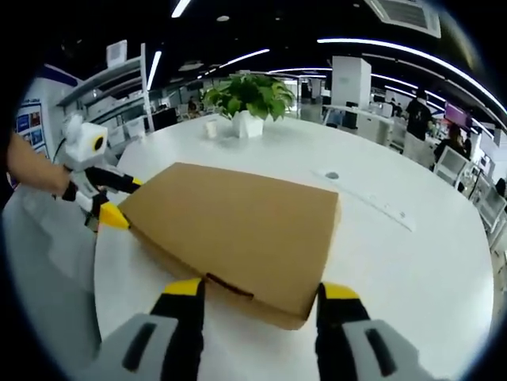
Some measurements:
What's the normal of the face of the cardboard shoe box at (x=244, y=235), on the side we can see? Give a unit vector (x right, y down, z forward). x=-0.07, y=-0.83, z=-0.56
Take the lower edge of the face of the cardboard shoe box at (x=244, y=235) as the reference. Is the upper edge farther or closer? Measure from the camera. Farther
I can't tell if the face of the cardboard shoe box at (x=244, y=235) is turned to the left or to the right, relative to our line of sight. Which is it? Left
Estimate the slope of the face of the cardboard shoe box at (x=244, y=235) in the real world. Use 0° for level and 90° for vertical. 1°
